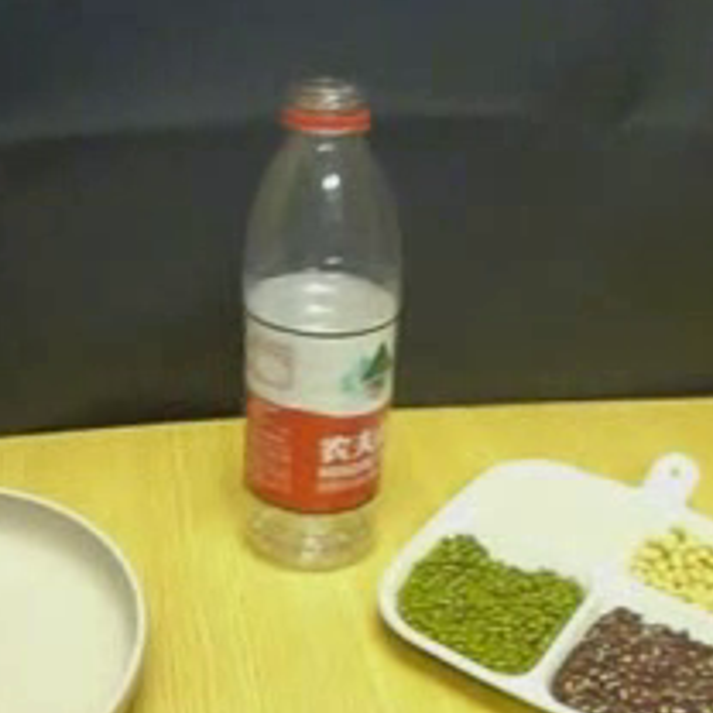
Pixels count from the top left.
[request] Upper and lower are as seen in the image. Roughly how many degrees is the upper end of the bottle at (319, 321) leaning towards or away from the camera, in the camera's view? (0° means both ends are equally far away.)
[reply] Towards the camera by 14 deg.
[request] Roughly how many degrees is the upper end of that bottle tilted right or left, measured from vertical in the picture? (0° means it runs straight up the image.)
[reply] Right by 3 deg.
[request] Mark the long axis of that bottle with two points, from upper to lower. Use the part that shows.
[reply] (328, 77) and (300, 567)
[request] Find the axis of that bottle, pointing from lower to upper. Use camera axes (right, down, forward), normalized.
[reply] (0.08, -0.96, -0.27)
